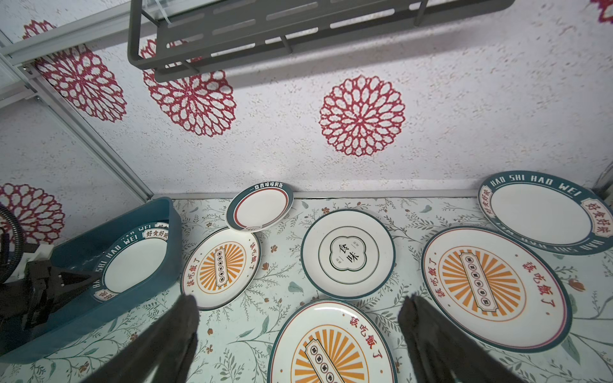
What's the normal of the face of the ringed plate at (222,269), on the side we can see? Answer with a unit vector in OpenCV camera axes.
(-0.20, -0.69, -0.69)
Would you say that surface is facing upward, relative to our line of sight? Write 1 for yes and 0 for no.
1
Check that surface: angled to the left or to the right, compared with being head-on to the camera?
Left.
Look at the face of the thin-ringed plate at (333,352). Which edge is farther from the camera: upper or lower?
Upper.
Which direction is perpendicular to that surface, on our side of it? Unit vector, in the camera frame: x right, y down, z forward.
(-0.21, -0.68, -0.71)
